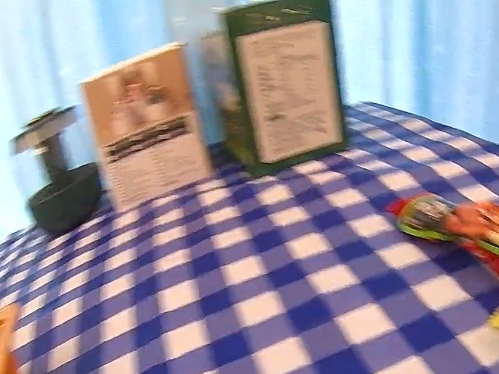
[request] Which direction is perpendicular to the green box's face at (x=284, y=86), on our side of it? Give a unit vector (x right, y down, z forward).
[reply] x=0.25, y=0.28, z=-0.93
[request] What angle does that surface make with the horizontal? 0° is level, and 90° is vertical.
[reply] 89 degrees.
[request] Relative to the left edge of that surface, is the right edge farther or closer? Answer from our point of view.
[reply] Farther.
